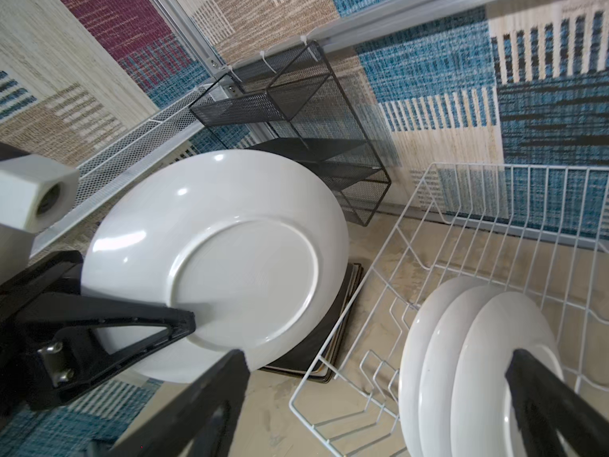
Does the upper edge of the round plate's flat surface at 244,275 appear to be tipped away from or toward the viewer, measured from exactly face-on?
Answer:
Toward the viewer.
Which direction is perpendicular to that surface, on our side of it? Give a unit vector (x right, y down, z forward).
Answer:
x=0.23, y=0.32, z=-0.92
